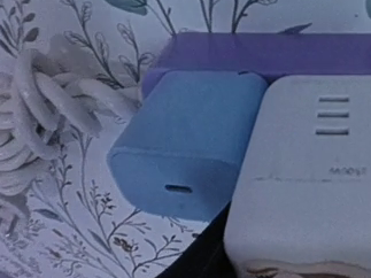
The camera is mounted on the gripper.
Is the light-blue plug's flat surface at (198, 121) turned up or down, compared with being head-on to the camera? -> Up
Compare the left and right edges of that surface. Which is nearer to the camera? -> Right
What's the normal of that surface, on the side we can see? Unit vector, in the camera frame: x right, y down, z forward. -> [-0.24, -0.74, -0.63]
